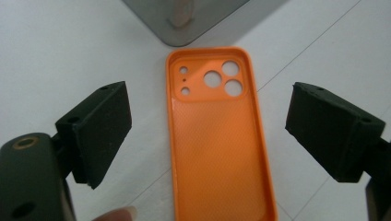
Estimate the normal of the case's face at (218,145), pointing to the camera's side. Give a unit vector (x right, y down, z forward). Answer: (0.07, -0.27, -0.96)
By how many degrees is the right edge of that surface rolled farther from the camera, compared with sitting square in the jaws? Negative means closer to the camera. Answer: 4
